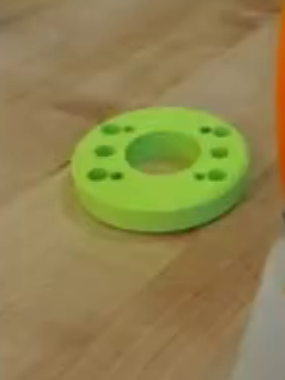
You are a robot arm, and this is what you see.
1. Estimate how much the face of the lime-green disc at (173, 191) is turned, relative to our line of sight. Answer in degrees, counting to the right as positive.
-6
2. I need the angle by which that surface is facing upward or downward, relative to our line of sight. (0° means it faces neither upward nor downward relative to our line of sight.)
47° up
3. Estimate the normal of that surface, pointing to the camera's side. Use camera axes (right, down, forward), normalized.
[-0.09, -0.73, -0.68]
